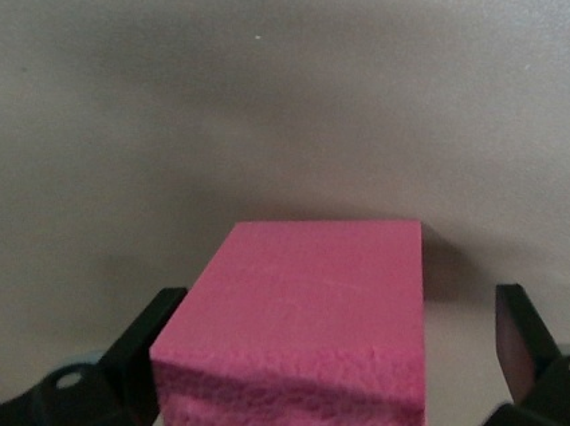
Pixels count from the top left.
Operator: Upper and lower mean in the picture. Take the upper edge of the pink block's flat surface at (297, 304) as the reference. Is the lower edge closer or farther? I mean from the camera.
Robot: closer
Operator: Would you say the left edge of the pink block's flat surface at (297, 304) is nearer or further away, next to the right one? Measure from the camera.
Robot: further away
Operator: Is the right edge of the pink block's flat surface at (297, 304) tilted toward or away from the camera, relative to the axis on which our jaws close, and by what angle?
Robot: toward the camera by 1 degree
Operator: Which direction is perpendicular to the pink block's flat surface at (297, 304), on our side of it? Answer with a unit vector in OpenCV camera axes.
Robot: (-0.09, -0.90, -0.42)
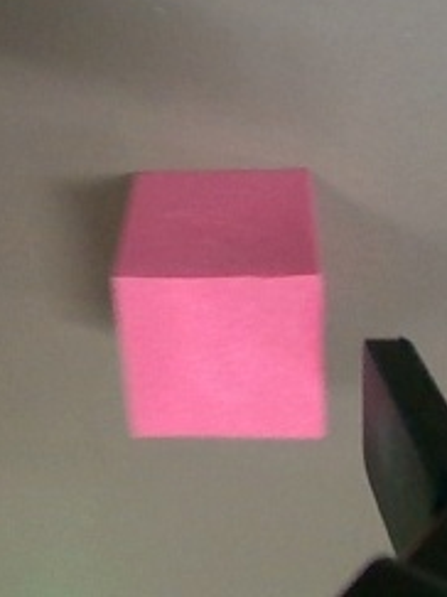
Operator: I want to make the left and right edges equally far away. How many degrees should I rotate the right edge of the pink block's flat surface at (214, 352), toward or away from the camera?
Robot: turn it away from the camera by 4 degrees
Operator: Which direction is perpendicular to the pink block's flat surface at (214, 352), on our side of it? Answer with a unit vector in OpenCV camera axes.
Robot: (-0.04, 0.58, -0.82)
